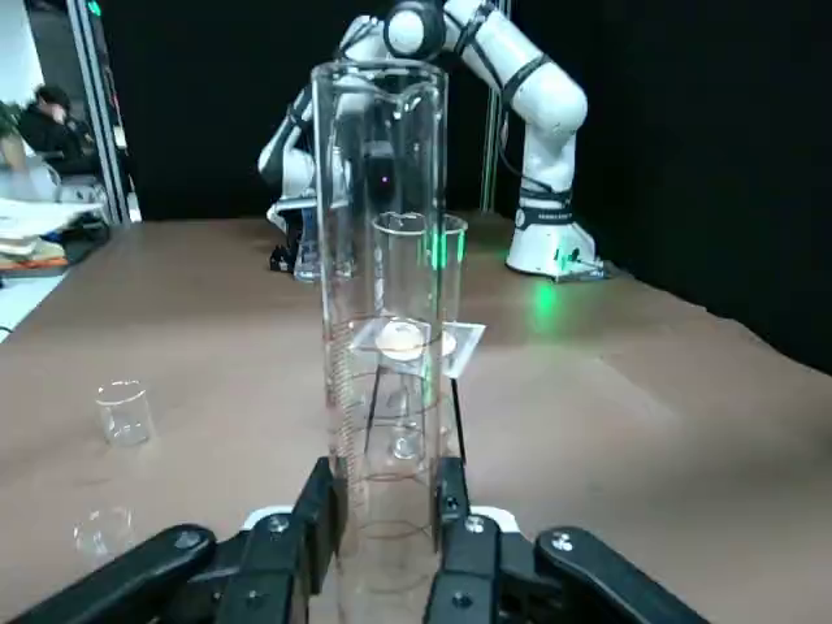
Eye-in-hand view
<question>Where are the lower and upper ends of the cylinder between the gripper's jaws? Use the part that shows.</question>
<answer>(386, 623) and (379, 59)</answer>
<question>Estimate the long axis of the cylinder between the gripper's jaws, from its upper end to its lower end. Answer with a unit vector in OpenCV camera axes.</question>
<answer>x=0.00, y=0.98, z=0.21</answer>
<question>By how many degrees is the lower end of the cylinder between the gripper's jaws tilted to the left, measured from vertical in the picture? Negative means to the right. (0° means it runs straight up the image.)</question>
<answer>-1</answer>
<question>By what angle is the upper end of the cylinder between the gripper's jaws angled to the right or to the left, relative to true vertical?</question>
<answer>1° left</answer>
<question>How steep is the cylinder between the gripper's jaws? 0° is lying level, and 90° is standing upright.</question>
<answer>79°</answer>
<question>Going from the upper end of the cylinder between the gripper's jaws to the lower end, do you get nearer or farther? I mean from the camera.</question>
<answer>Farther</answer>
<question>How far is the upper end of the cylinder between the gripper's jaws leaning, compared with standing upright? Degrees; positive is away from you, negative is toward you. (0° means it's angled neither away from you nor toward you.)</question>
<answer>11</answer>
